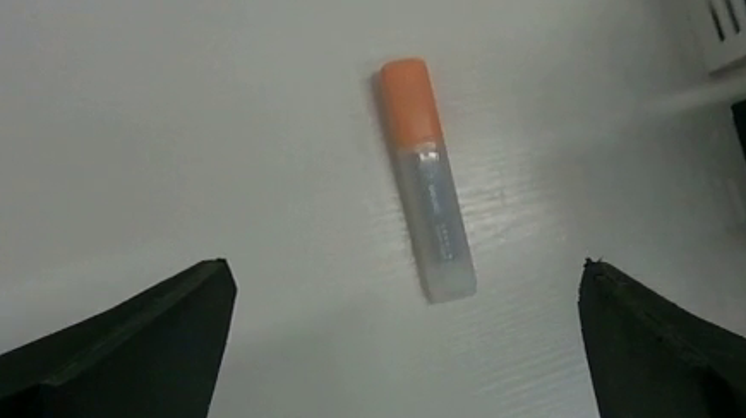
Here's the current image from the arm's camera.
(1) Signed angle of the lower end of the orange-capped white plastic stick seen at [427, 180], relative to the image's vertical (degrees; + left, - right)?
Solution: -11
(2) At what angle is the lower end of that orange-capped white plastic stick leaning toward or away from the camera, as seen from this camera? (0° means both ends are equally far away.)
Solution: 2° away from the camera.
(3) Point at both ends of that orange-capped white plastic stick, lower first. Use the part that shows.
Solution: [451, 299] and [403, 59]
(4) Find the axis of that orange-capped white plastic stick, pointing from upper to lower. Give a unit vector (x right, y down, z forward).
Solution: x=0.20, y=0.98, z=0.05
